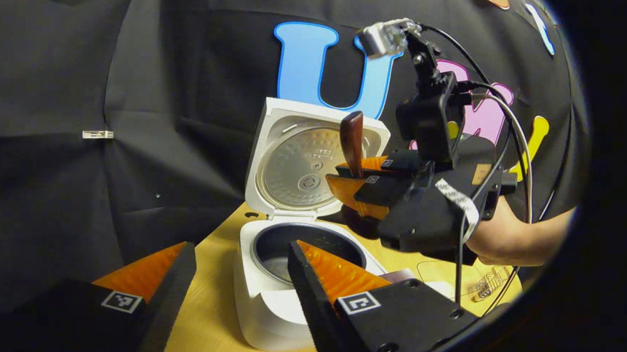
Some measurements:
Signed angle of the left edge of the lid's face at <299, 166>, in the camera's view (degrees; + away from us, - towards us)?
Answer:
-18
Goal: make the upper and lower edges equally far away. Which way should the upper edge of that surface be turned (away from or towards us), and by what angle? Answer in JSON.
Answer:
{"turn": "away", "degrees": 38}
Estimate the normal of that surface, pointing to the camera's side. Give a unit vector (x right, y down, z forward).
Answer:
(0.30, 0.63, -0.72)
